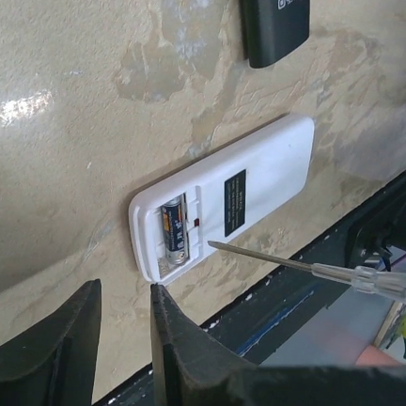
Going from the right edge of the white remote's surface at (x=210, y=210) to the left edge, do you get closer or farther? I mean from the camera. Closer.
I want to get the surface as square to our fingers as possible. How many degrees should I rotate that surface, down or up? Turn it 18° down.
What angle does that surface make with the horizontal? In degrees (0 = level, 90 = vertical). 7°.
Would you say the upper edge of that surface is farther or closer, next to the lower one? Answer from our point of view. Closer.
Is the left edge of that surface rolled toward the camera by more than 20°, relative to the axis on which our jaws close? Yes.
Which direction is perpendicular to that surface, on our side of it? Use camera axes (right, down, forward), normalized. (0.63, 0.39, -0.68)
